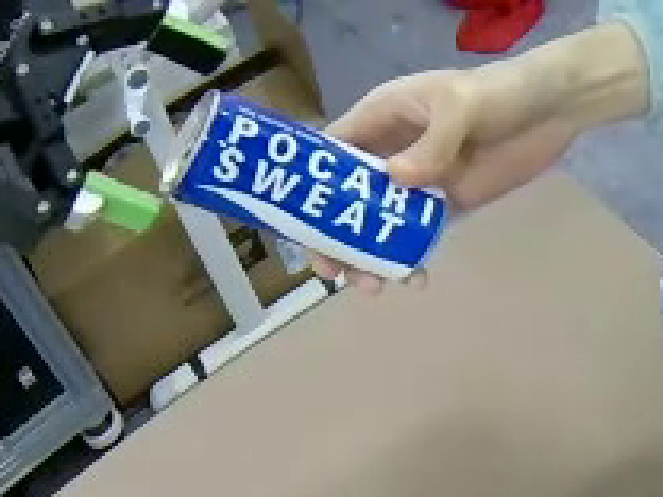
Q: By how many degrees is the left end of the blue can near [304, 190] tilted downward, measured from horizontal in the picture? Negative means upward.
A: -25
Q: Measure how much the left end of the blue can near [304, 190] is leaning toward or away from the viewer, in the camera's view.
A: 17 degrees toward
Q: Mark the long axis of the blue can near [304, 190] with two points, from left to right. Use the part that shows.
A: [179, 133] and [428, 250]
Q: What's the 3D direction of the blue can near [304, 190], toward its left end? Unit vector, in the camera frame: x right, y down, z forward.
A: [-0.85, -0.42, -0.33]
